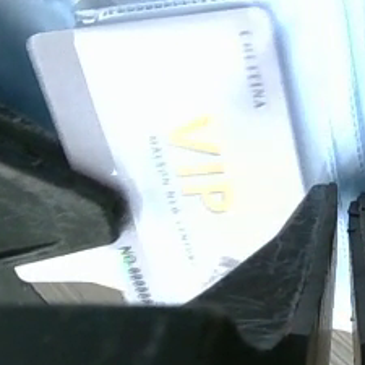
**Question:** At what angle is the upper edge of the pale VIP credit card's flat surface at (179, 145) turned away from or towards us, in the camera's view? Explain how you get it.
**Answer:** Normal (right, down, forward): (-0.25, 0.52, -0.81)
Result: 29 deg towards

